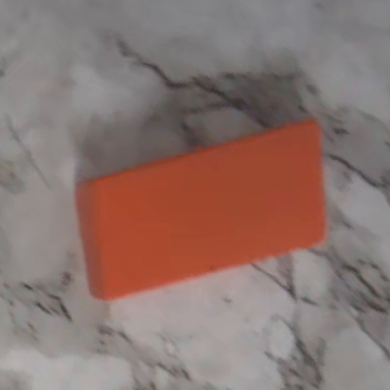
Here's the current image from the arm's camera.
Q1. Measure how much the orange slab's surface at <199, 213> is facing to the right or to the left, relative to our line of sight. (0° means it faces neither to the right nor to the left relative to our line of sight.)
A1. right by 25 deg

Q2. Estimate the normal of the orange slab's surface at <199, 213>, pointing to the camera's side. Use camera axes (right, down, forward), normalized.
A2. [0.42, 0.00, -0.91]

